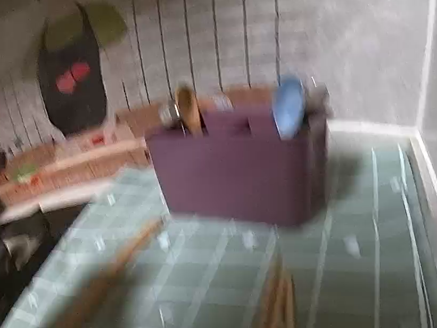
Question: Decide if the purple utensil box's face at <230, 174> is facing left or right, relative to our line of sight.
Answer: left

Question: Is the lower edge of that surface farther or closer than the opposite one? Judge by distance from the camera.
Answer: farther

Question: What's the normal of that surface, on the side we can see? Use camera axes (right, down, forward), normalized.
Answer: [-0.52, 0.44, -0.73]

